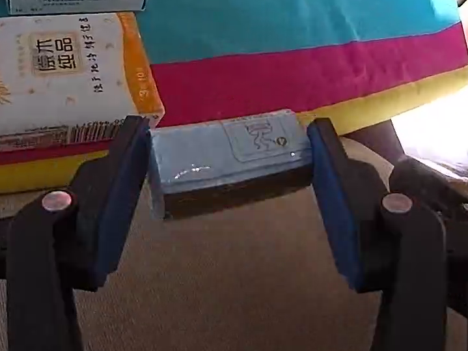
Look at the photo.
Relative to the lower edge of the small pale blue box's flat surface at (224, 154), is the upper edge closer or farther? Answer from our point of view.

farther

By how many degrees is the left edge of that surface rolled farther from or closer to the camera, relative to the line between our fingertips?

closer by 7°

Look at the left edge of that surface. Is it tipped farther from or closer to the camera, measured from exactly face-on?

closer

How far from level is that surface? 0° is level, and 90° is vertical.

16°

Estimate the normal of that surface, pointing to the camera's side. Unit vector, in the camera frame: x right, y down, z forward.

[0.15, -0.45, -0.88]

